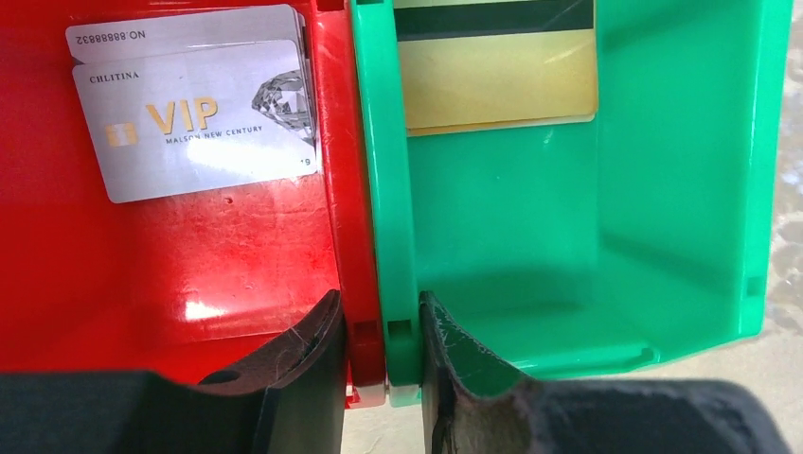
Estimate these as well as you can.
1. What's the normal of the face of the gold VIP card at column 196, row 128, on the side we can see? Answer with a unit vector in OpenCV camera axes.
(0.09, 0.15, -0.98)
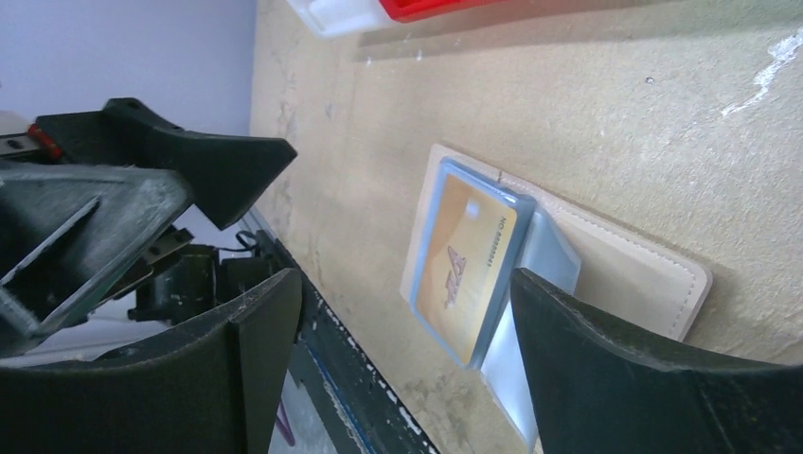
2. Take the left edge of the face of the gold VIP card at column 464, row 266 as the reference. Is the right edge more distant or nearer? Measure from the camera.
nearer
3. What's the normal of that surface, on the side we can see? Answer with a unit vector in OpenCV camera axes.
(-0.86, 0.02, -0.51)
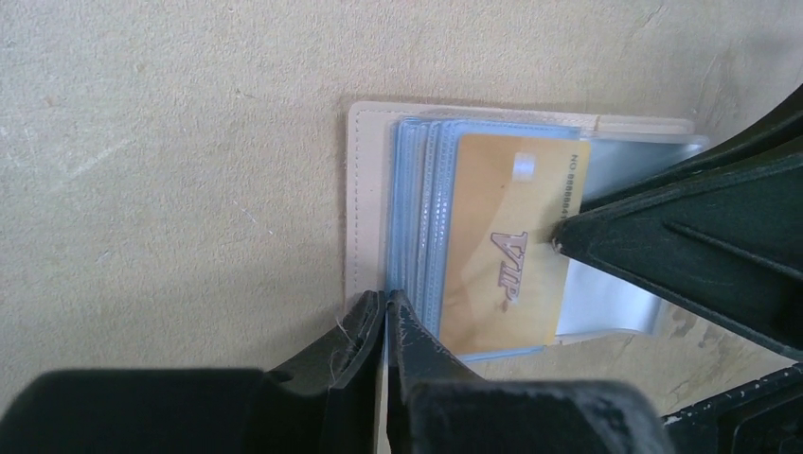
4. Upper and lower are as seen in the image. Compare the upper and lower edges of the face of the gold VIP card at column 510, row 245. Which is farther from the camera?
lower
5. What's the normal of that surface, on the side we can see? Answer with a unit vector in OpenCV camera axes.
(0.24, 0.27, -0.93)
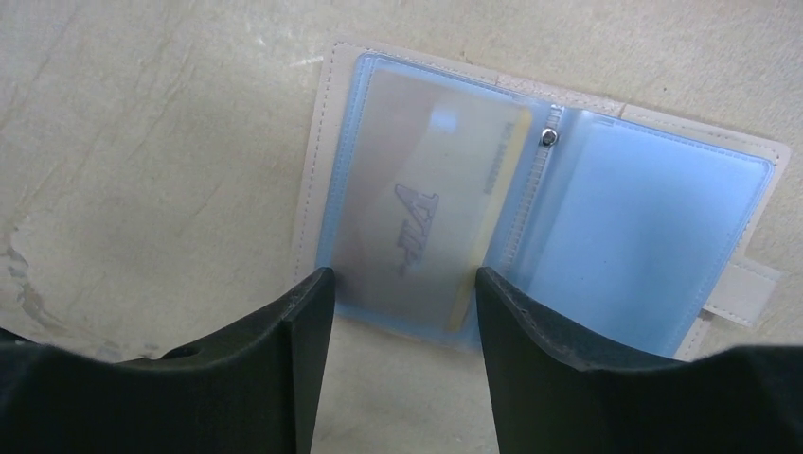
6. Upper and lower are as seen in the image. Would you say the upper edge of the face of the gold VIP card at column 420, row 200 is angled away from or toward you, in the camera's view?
toward
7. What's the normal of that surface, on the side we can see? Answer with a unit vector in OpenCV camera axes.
(-0.12, 0.23, -0.97)
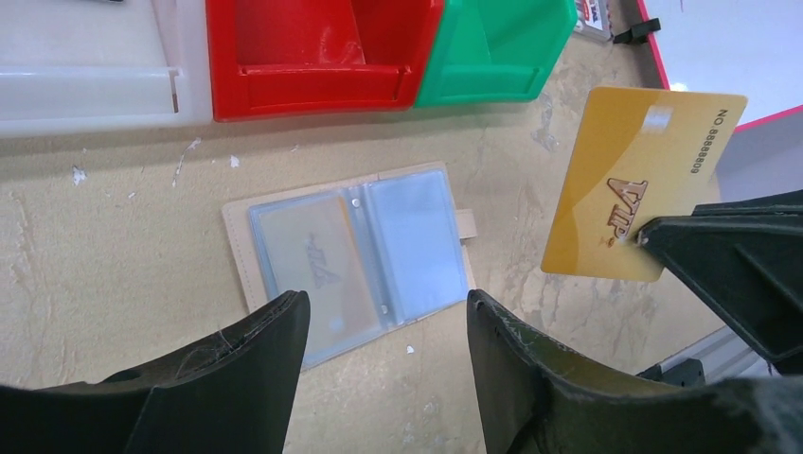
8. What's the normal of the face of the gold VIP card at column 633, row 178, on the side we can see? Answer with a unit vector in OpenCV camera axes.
(-0.14, 0.51, -0.85)
